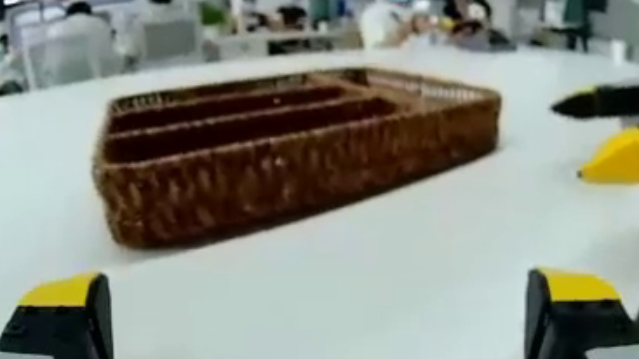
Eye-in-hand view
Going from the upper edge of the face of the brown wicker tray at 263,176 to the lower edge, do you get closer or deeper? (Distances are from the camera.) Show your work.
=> Normal (right, down, forward): (0.48, 0.32, -0.82)
Result: deeper
